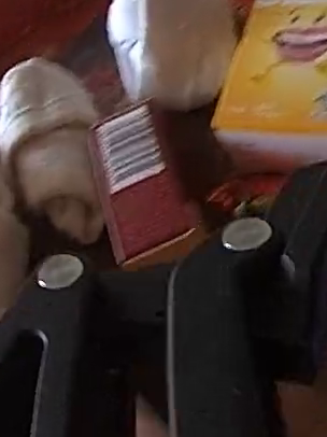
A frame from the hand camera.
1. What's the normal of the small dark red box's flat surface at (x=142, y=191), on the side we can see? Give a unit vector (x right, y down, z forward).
(-0.42, -0.46, -0.78)
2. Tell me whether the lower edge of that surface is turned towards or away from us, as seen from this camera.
towards
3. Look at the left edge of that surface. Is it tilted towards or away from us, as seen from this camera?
away
